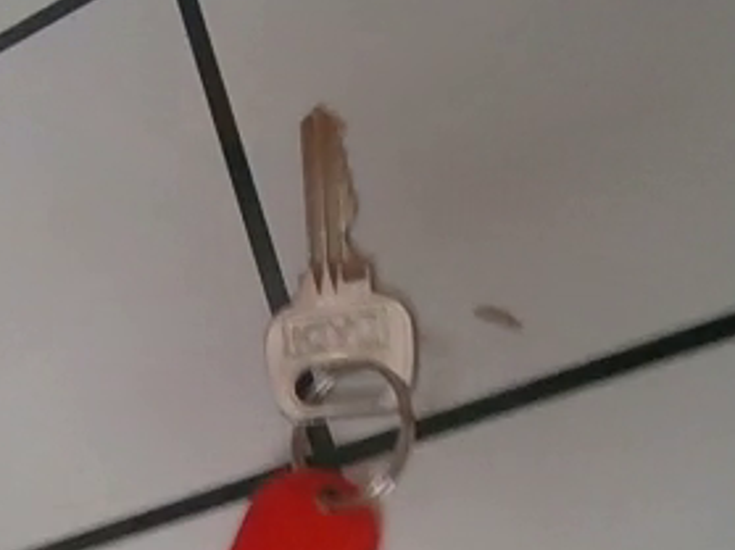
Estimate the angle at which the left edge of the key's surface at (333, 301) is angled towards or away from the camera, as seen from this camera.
away from the camera by 19 degrees
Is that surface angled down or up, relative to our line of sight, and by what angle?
up by 11 degrees
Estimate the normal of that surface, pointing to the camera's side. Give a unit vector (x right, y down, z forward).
[-0.30, -0.20, -0.93]
